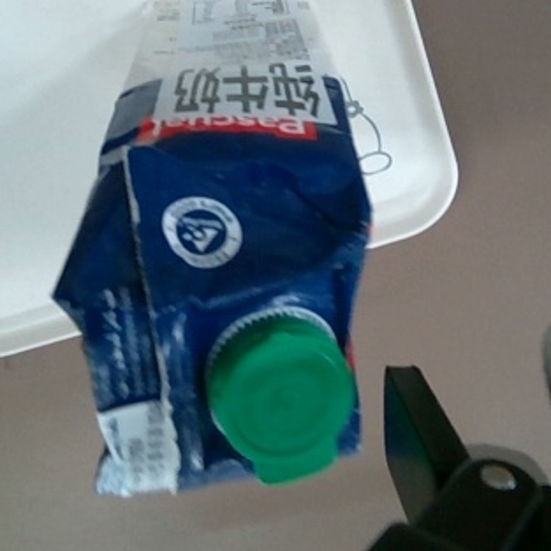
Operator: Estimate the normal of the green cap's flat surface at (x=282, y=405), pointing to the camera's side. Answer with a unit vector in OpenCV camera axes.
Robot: x=0.02, y=0.34, z=-0.94
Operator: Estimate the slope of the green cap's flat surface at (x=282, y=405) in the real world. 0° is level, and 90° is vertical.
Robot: 17 degrees
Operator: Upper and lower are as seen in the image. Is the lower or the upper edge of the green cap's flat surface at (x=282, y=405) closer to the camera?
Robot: upper
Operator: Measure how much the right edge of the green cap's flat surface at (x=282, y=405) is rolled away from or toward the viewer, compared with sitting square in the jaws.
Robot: toward by 3 degrees
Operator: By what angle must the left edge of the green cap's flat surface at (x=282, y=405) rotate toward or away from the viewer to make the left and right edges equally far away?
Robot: turn it away from the viewer by 2 degrees
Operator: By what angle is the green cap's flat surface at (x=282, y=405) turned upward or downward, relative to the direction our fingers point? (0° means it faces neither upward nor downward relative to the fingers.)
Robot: down by 1 degree
